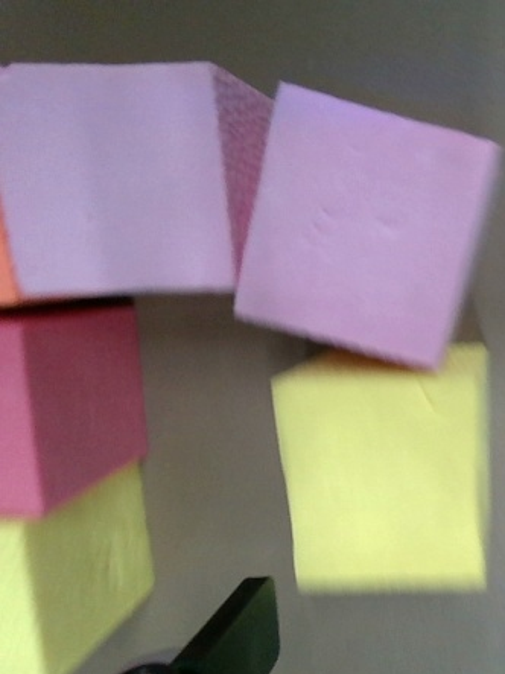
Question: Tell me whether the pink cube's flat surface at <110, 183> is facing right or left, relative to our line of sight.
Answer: Left

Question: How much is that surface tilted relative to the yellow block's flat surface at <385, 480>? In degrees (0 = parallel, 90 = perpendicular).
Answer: 3°

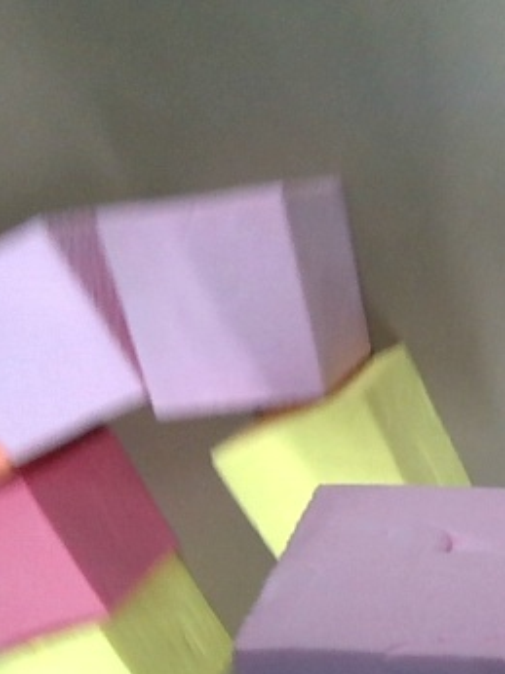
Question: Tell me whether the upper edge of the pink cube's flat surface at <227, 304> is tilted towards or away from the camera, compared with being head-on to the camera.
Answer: Towards

